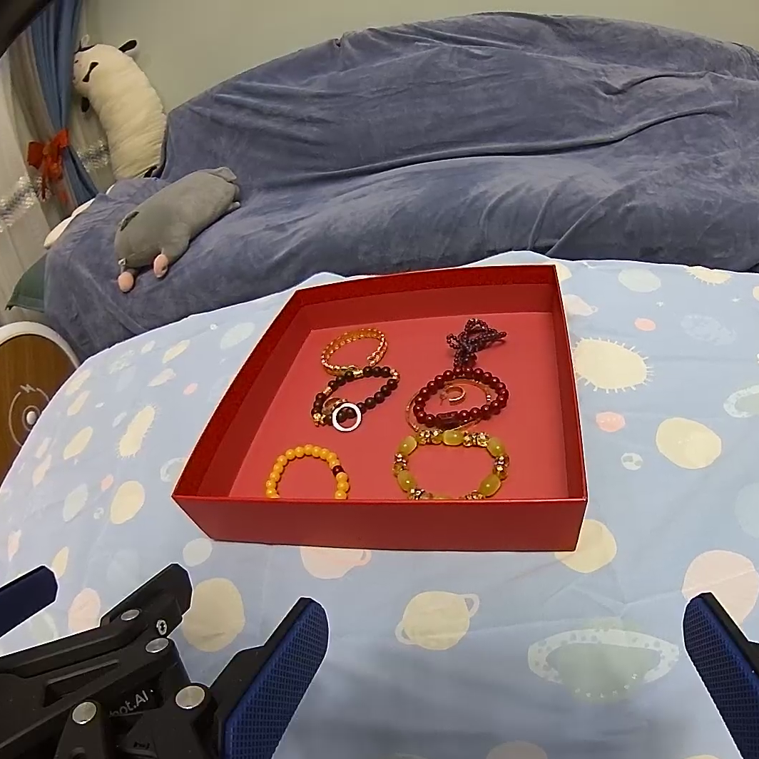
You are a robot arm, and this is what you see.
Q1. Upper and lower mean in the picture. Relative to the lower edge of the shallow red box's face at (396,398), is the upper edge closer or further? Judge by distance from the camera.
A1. further

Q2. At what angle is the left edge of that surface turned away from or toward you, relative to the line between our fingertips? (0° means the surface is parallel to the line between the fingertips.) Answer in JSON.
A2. {"direction": "away", "degrees": 3}

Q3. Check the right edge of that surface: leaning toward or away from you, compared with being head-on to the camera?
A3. toward

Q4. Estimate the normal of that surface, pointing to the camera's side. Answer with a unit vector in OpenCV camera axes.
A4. (-0.25, -0.76, -0.60)

